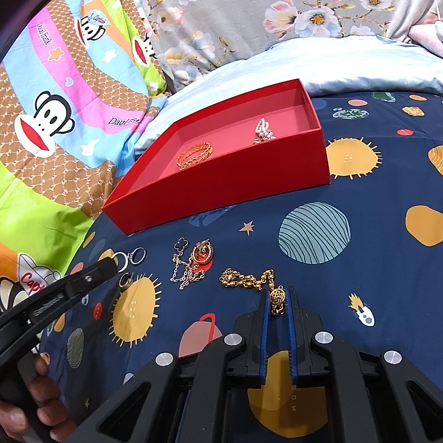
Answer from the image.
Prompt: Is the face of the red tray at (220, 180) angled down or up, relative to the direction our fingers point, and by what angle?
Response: down by 37°

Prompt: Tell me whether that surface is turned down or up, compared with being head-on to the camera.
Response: down

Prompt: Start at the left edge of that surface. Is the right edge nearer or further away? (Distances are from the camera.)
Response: nearer

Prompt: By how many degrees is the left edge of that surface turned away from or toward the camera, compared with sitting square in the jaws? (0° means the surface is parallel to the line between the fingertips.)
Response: 0°

